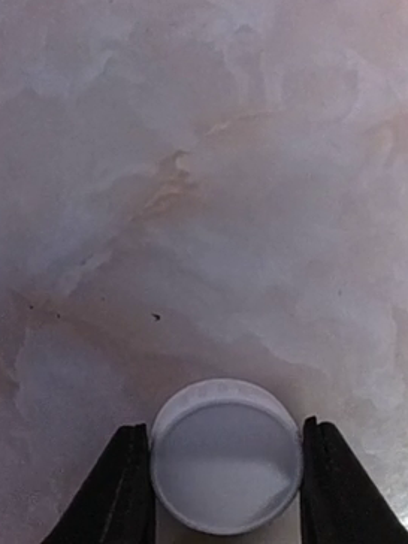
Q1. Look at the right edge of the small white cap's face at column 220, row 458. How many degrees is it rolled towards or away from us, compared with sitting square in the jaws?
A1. 1 deg away

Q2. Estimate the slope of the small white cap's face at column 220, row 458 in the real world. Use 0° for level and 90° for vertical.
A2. 1 deg

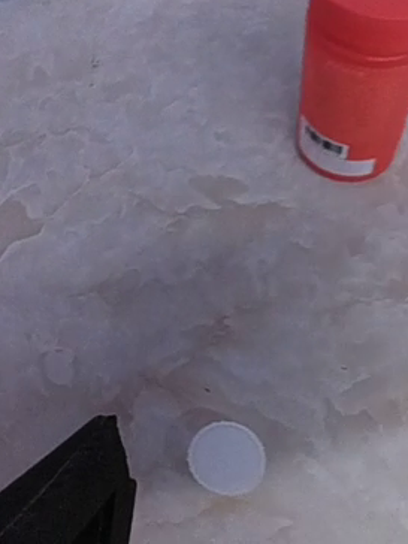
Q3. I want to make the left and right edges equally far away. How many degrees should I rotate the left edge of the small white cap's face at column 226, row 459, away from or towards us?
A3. Turn it 5 deg towards us

